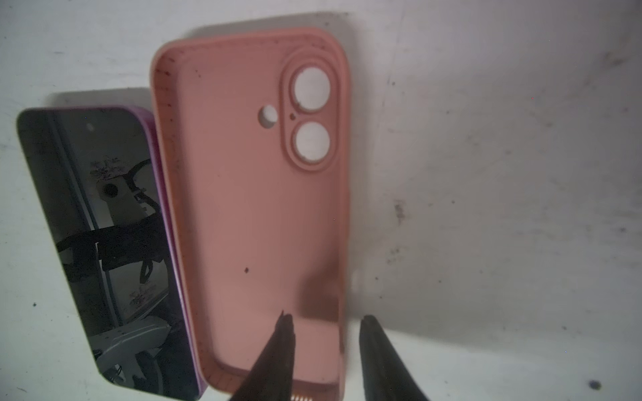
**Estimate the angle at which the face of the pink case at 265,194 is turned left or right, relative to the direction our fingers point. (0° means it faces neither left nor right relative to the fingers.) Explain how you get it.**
Normal (right, down, forward): (-0.19, 0.25, -0.95)
Fingers: (0.01, -0.46, 0.89)
Result: left by 11°

